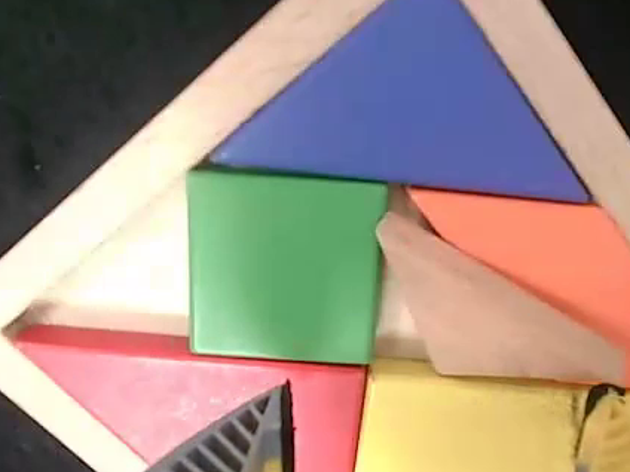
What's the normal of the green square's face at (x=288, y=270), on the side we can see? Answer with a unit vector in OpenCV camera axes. x=-0.02, y=0.31, z=-0.95
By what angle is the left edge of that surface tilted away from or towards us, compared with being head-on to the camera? away from us by 3 degrees
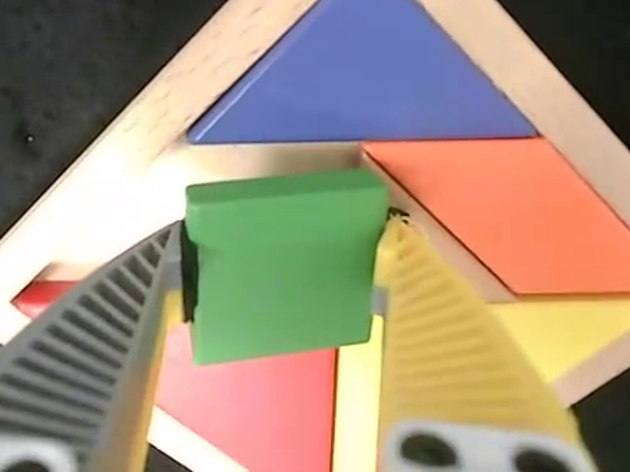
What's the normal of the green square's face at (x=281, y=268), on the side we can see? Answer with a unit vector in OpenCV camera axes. x=0.23, y=0.50, z=-0.83
